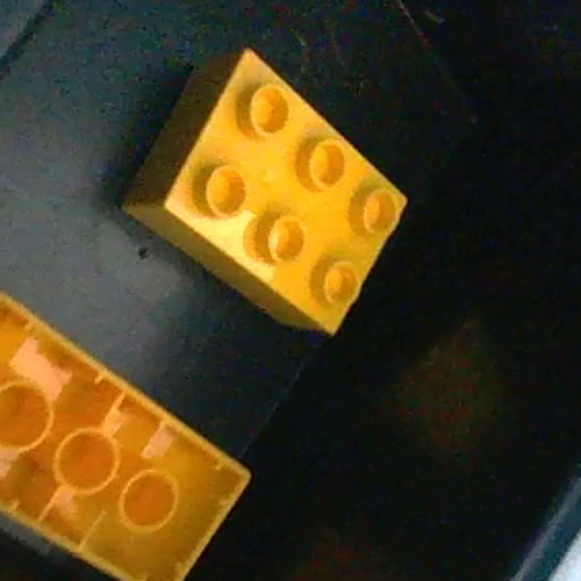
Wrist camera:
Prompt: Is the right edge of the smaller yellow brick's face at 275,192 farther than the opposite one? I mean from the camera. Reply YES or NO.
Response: YES

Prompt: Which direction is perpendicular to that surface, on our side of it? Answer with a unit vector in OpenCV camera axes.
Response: [0.54, 0.10, -0.84]

